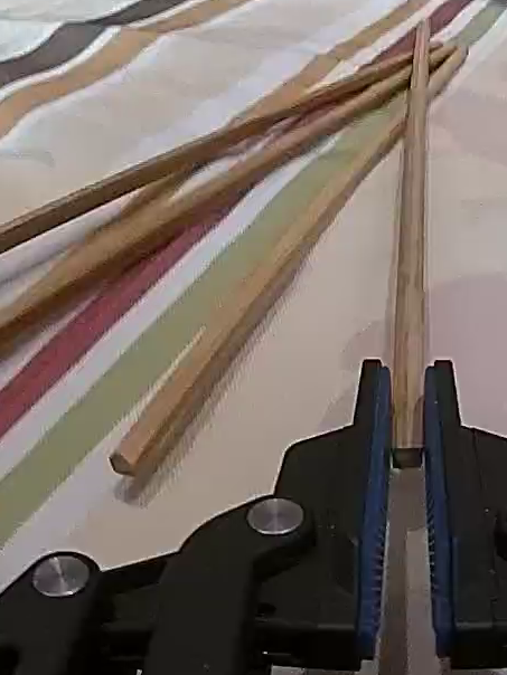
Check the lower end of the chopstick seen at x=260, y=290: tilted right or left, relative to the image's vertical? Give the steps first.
Ends: lower x=121, y=474; upper x=405, y=108
Result: left

